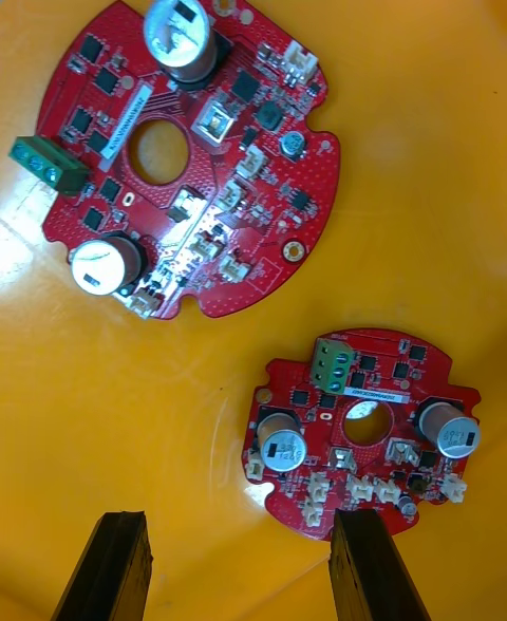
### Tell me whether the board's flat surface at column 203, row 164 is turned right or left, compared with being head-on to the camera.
Left.

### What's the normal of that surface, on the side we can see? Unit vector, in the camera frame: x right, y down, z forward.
x=-0.08, y=0.23, z=-0.97

